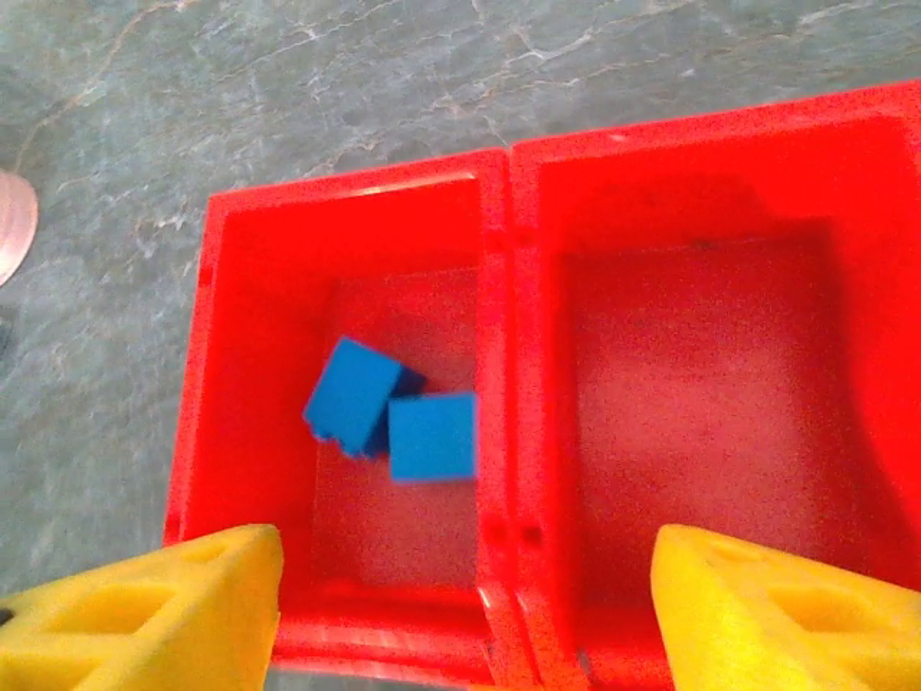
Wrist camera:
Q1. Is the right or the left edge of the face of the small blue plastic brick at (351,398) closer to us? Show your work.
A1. Normal (right, down, forward): x=-0.29, y=-0.20, z=-0.93
Result: the right edge

